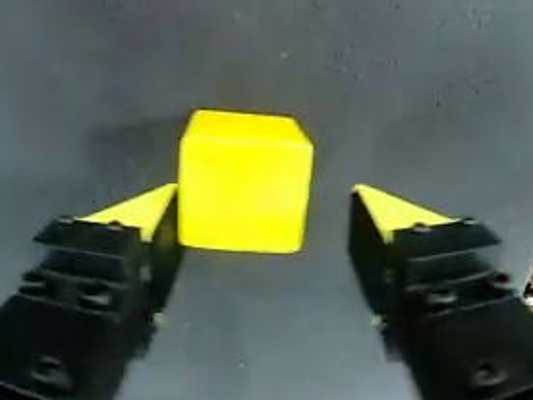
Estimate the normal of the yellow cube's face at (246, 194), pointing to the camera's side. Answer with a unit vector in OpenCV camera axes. (0.06, 0.39, -0.92)
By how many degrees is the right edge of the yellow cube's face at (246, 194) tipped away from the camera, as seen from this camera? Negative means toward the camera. 1
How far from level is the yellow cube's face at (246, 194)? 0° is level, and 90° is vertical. 1°
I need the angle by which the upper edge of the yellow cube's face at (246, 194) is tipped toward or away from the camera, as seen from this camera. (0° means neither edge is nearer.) 22° toward the camera
